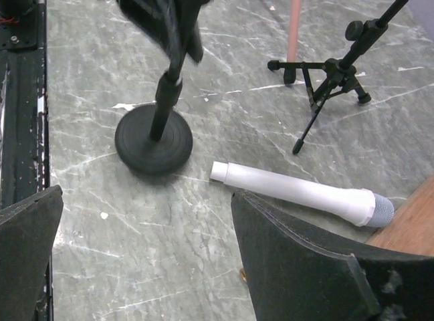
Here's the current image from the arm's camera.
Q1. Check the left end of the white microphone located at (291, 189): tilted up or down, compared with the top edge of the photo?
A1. Up.

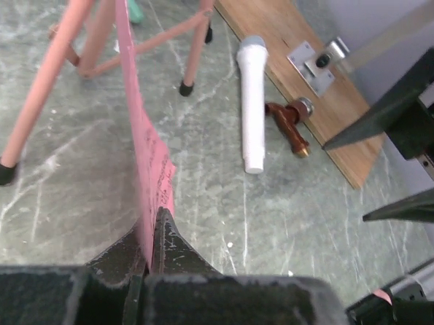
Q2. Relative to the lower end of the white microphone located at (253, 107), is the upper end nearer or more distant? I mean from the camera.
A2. More distant.

